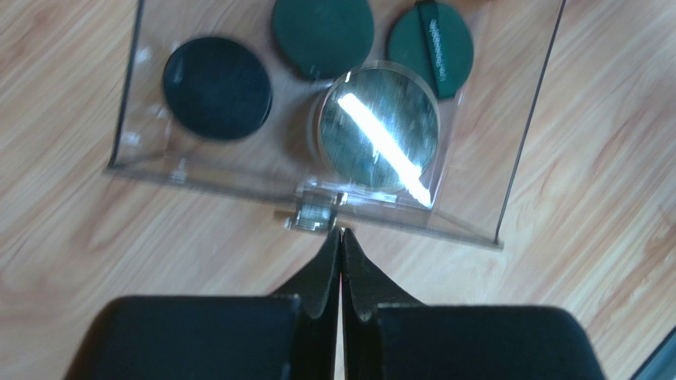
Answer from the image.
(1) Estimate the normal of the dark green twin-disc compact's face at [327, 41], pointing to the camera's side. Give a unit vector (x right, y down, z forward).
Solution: (0.13, 0.16, -0.98)
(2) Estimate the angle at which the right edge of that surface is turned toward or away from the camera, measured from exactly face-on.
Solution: 6° away from the camera.
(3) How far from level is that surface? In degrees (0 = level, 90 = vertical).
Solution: 5°.
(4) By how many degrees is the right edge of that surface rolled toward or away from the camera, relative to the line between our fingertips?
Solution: 9° away from the camera.
